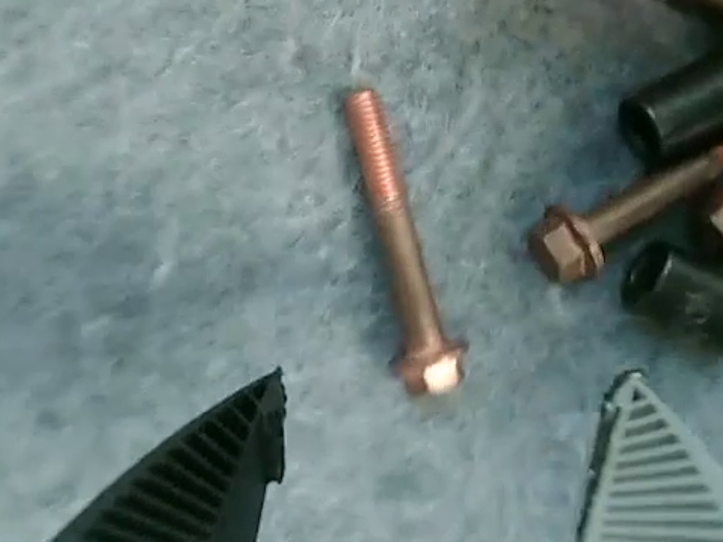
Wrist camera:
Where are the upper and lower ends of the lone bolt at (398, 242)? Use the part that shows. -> (358, 88) and (438, 393)
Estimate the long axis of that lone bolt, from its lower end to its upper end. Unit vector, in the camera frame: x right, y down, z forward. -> (-0.25, -0.97, 0.02)
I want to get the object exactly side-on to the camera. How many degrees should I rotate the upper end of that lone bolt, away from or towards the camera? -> Turn it 3 deg towards the camera.
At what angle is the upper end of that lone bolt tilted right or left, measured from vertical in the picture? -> 15 deg left.
